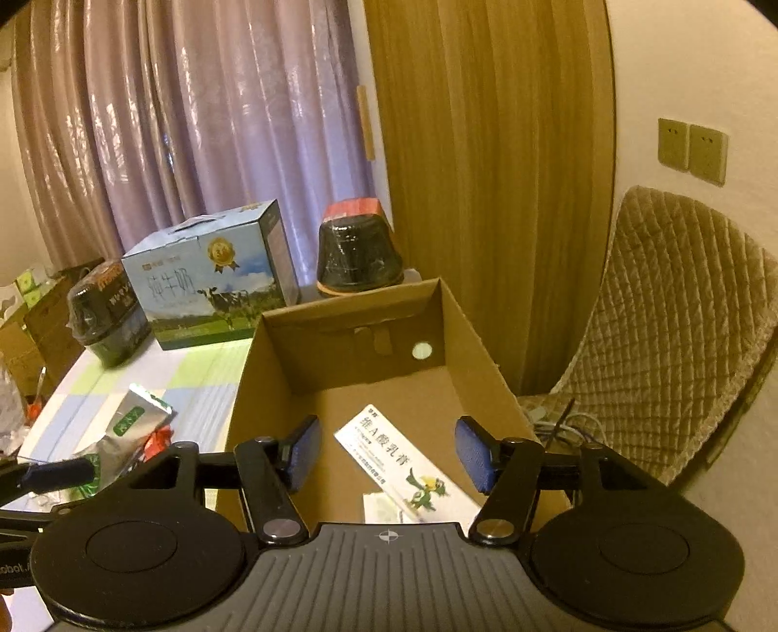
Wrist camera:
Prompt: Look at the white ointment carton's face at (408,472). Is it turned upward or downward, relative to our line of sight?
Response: Up.

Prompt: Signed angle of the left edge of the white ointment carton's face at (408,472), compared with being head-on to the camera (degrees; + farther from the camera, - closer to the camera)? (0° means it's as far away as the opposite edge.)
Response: 6

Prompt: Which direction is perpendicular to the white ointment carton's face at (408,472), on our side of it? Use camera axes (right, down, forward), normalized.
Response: [-0.13, -0.81, -0.57]

